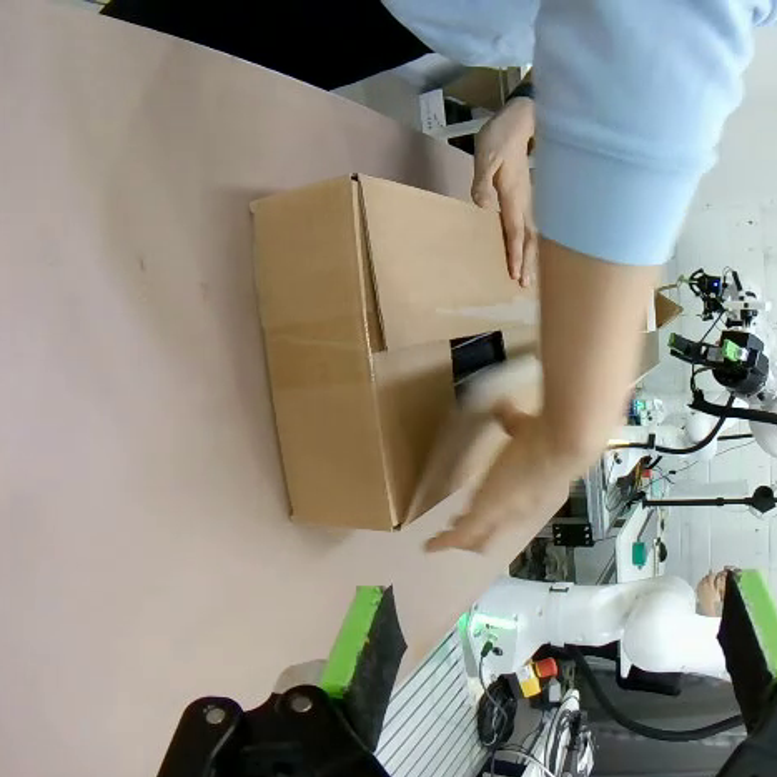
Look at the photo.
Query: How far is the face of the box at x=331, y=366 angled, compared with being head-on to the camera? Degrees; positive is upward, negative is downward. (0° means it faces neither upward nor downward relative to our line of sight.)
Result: -11
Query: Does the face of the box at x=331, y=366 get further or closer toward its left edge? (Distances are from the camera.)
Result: further
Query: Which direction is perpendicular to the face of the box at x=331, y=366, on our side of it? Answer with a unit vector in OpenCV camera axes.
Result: (-0.57, 0.18, -0.80)
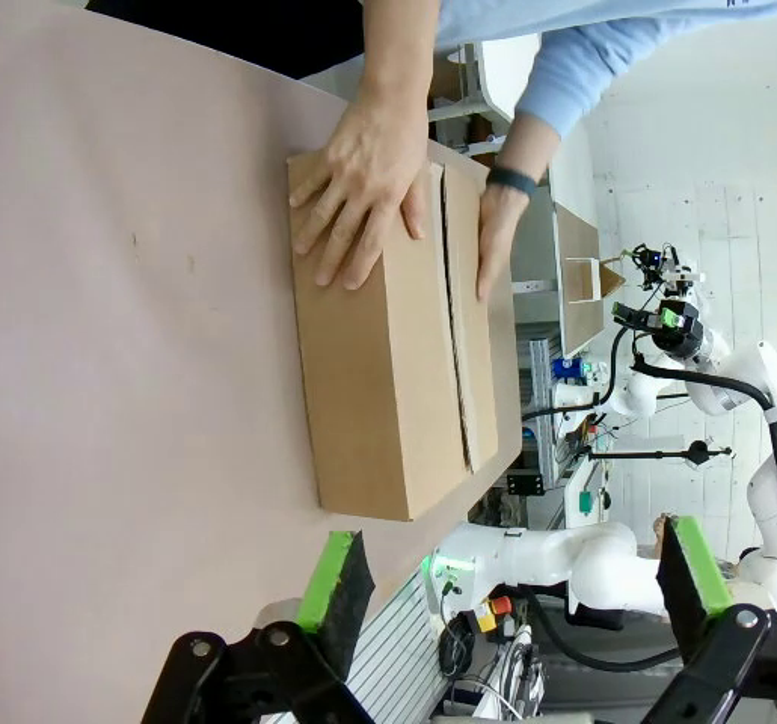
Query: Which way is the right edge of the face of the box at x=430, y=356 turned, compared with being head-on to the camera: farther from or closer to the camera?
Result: farther
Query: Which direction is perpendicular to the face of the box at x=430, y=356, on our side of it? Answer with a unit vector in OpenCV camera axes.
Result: (0.85, -0.02, -0.52)
